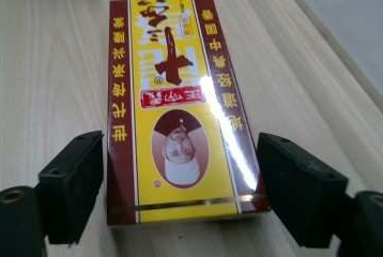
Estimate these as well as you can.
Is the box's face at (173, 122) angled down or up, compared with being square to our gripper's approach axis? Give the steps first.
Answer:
Normal (right, down, forward): [0.09, -0.40, -0.91]
Fingers: [-0.15, -0.29, 0.94]
Result: up
